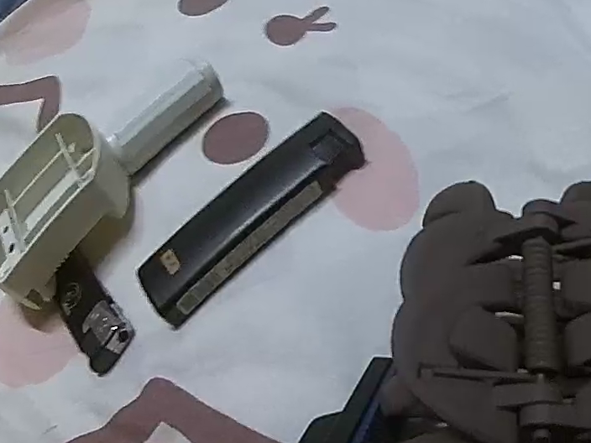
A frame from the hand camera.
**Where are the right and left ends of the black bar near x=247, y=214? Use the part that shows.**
x=353, y=131 and x=149, y=303

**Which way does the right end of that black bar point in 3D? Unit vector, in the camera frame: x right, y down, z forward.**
[0.78, -0.62, 0.10]

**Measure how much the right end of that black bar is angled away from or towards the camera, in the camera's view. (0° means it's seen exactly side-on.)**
2° away

